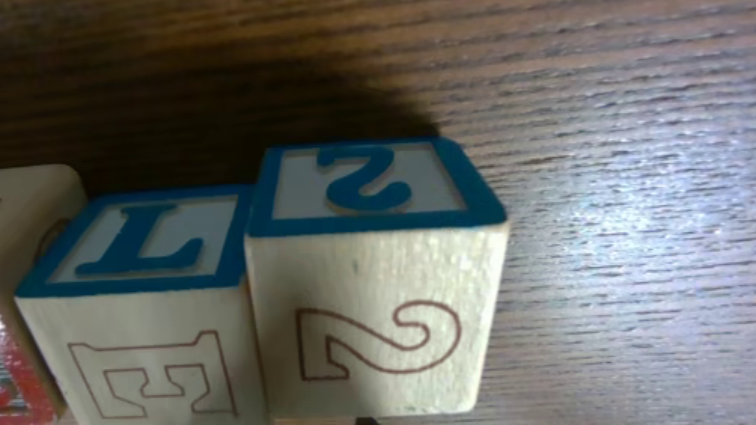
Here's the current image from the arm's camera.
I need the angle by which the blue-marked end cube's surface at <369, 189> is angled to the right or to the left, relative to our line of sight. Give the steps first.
Normal (right, down, forward): x=0.01, y=-0.88, z=-0.47
Result: 0 deg.

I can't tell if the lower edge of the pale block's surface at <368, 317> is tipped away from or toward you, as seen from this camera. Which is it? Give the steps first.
Normal (right, down, forward): x=0.13, y=0.46, z=-0.88
Result: Away.

